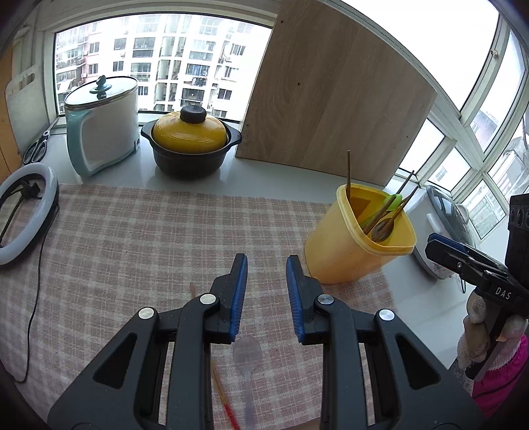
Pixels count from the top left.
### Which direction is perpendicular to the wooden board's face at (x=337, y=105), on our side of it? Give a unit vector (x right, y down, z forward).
(0.20, 0.71, -0.67)

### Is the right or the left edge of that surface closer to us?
Left

